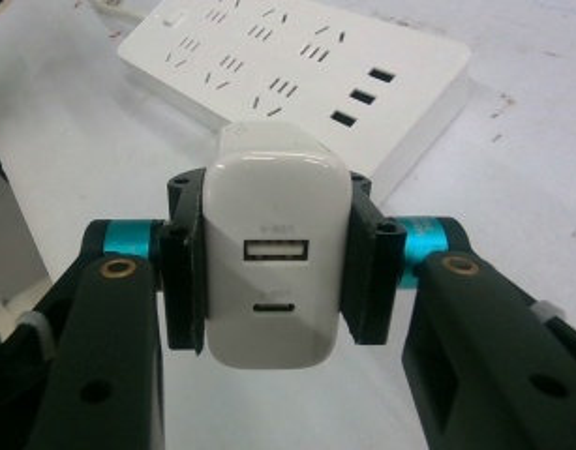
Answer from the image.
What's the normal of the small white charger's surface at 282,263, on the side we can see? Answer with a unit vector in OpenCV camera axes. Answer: [0.10, 0.31, -0.95]
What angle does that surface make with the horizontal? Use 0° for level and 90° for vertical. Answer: 48 degrees.
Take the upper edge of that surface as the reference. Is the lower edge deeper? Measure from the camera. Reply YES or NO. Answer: YES
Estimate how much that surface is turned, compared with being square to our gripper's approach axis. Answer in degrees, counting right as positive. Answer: -2
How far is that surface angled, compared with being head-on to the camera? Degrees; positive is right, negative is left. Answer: 5
